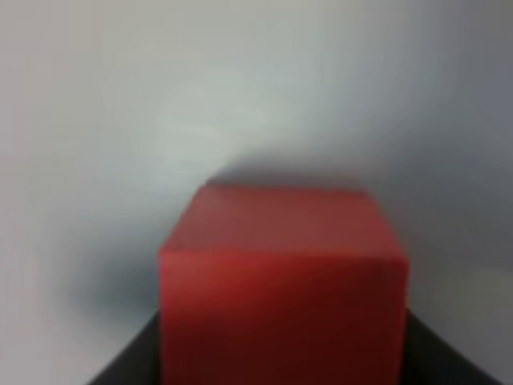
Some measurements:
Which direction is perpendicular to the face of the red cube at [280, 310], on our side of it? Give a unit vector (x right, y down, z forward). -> x=-0.06, y=0.27, z=-0.96
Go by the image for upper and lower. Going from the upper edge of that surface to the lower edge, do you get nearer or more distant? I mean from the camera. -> more distant
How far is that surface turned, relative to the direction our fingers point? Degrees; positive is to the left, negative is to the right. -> 4
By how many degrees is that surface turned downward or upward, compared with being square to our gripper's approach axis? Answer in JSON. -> {"direction": "up", "degrees": 7}
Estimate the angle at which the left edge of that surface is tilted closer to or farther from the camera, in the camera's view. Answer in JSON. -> {"direction": "farther", "degrees": 1}
